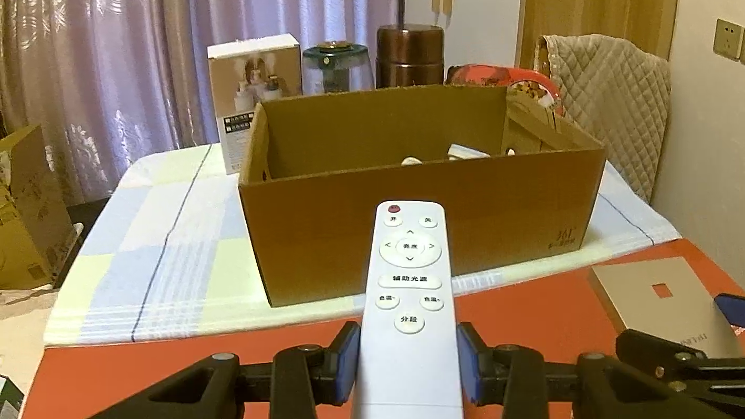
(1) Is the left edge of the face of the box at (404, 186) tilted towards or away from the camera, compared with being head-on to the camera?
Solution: Towards the camera
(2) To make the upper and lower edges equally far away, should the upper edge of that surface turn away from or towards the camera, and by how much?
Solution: Turn it away from the camera by 31 deg
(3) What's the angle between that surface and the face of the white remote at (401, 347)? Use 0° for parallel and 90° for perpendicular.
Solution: 89 deg
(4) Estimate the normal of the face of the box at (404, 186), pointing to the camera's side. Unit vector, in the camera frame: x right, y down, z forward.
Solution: [0.20, 0.54, -0.82]
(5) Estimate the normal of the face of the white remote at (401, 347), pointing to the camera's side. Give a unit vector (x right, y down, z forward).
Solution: [-0.04, -0.82, -0.58]
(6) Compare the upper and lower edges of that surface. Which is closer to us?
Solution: The lower edge
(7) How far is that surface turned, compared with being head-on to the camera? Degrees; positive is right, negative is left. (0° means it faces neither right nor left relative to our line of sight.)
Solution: 0
